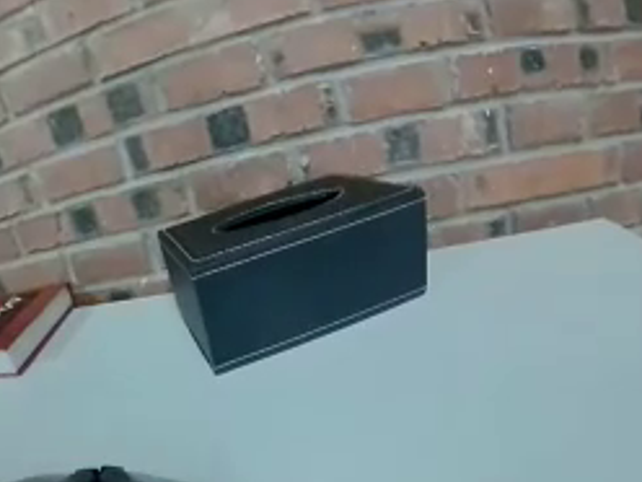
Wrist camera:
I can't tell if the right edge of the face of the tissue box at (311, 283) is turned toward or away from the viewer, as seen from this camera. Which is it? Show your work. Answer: Normal (right, down, forward): [0.53, 0.26, -0.81]
Result: Away
